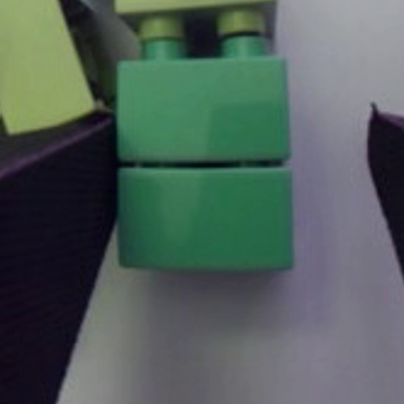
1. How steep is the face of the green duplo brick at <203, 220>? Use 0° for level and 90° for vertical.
1°.
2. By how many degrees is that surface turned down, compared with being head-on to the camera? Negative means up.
7
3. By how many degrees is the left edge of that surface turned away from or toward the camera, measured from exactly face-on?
Away from the camera by 7°.
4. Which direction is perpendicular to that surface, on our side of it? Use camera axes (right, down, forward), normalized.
[-0.12, 0.09, -0.99]
